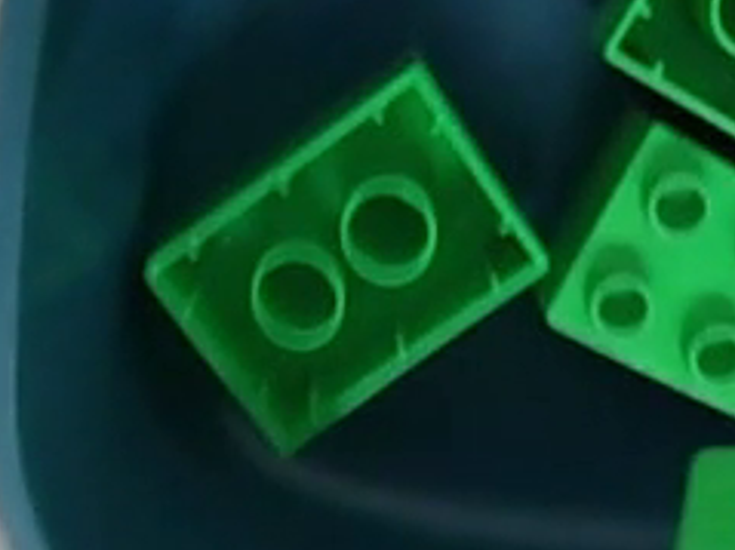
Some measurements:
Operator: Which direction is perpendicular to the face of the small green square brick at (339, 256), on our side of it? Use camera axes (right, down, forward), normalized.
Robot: (0.02, 0.32, -0.95)
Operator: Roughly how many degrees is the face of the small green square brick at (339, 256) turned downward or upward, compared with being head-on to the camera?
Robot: Downward by 18°.
